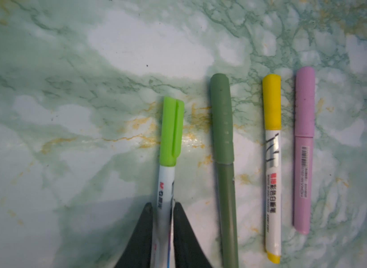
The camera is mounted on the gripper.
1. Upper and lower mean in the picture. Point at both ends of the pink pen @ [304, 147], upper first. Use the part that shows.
[305, 66] and [303, 234]
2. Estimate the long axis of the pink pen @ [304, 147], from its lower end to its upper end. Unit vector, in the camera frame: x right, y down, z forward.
[0.03, -1.00, -0.05]
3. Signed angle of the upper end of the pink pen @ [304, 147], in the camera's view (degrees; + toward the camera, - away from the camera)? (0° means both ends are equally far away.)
6
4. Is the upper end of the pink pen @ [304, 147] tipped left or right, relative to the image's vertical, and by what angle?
1 degree right.
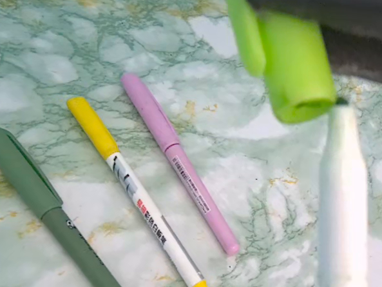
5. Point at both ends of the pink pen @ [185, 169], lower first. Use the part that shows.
[235, 253] and [127, 72]
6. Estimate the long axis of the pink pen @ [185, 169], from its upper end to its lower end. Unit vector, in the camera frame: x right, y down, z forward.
[0.48, 0.78, -0.41]
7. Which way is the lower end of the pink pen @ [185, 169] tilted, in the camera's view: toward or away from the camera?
Toward the camera.
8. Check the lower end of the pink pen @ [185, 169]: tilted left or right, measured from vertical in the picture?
Right.
